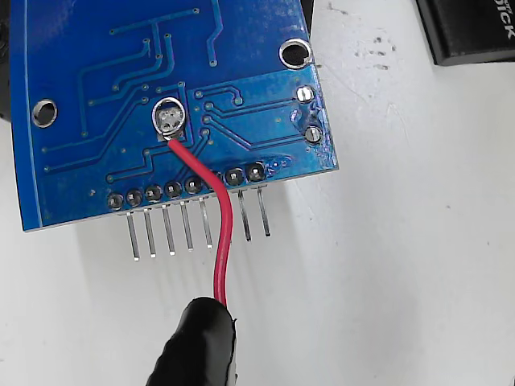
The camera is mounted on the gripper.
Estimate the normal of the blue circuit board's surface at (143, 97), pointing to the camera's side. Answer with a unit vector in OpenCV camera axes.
[-0.03, -0.06, -1.00]
